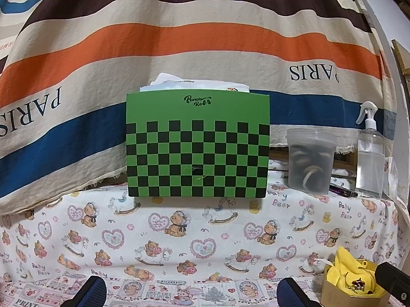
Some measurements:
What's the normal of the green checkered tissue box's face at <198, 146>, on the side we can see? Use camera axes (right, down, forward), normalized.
[0.05, 0.03, -1.00]

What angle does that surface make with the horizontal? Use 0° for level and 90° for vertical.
87 degrees

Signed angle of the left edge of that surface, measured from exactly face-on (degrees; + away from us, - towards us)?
-1

